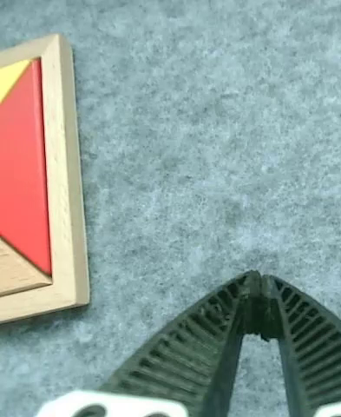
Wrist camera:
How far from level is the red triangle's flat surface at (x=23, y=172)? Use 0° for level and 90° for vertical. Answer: 2 deg.
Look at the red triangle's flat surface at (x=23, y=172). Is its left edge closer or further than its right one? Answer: Further.
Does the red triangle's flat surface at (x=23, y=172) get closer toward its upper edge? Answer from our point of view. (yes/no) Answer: No.
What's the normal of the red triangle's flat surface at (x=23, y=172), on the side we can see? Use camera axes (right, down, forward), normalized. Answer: (-0.43, -0.20, -0.88)
